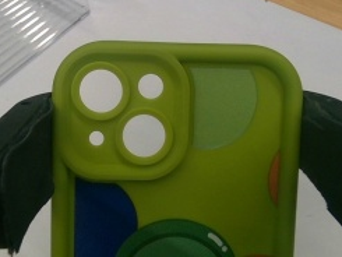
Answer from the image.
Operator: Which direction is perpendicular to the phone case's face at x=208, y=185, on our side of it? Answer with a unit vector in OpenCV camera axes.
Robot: (0.03, 0.09, -1.00)
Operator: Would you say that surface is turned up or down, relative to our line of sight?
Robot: down
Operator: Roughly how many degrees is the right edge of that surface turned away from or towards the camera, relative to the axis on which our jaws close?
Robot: towards the camera by 3°
